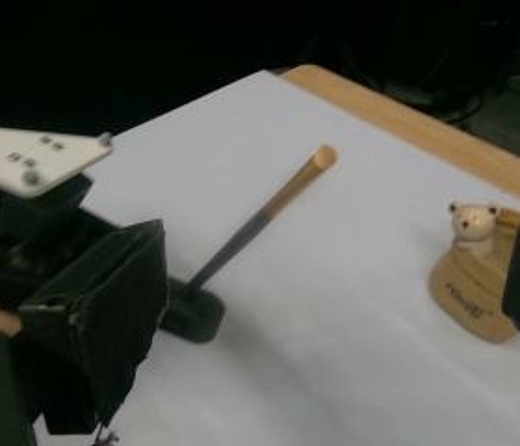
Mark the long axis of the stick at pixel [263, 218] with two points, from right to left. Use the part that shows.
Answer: [334, 148] and [190, 289]
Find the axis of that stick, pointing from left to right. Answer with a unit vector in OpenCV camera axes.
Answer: x=0.59, y=-0.57, z=-0.57
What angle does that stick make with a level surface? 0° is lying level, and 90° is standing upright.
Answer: 50°
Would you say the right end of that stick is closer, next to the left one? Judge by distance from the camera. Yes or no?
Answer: yes
